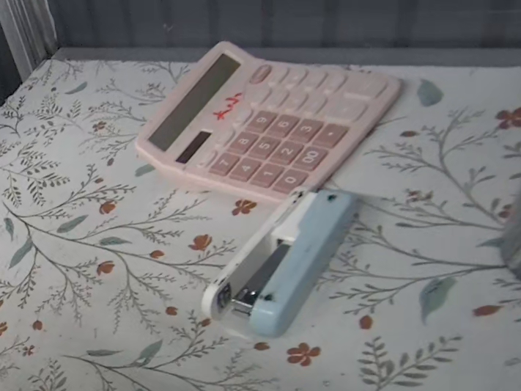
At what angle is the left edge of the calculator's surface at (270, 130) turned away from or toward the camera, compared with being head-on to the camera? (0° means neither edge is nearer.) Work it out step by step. Normal (right, down, forward): [0.01, -0.69, -0.72]
Result: 1 degree away from the camera
